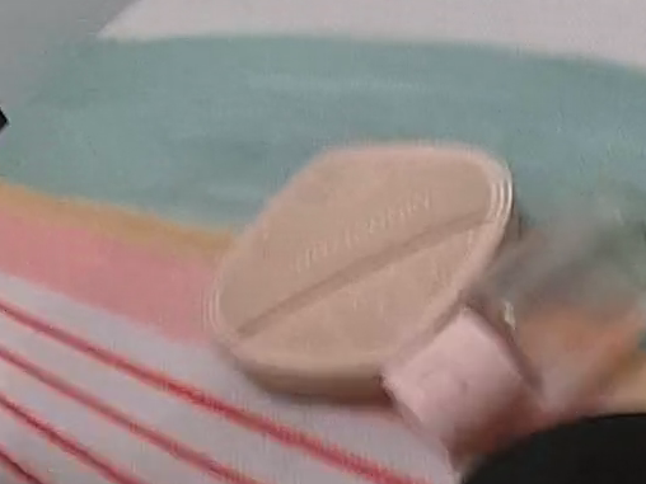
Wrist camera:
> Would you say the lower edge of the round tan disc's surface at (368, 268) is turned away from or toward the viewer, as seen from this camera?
Toward the viewer.
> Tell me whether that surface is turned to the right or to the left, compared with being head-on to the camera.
To the left.
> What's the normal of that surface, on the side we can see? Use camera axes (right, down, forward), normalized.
(-0.41, -0.65, -0.64)
